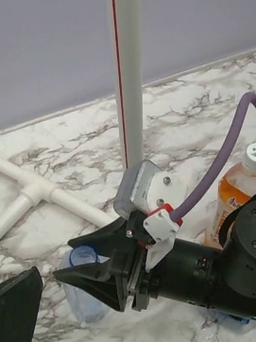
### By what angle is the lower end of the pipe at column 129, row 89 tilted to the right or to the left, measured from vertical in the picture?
Right by 1 deg

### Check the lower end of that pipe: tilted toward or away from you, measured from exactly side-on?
Away

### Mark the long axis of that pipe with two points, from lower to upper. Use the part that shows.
column 131, row 167 and column 127, row 0

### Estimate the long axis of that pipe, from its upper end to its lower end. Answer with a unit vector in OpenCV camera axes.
(0.02, 0.64, 0.77)

